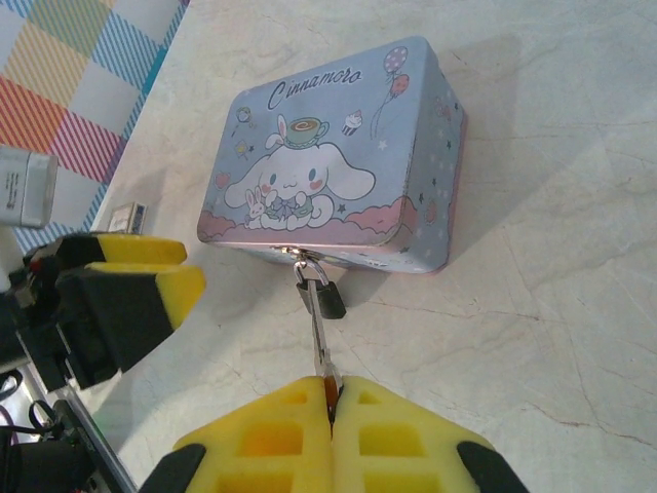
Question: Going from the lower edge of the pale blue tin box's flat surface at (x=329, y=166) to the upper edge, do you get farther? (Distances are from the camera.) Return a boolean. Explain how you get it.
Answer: Normal (right, down, forward): (-0.58, -0.29, -0.76)
Result: True

